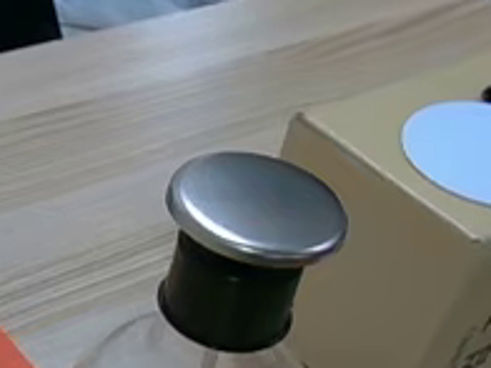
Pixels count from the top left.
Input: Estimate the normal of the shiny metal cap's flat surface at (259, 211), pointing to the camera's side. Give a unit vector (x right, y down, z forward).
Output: x=0.22, y=-0.81, z=-0.54
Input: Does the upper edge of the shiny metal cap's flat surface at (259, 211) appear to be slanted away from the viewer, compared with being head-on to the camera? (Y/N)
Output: Y
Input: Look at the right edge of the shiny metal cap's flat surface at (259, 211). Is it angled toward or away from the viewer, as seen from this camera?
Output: Away.
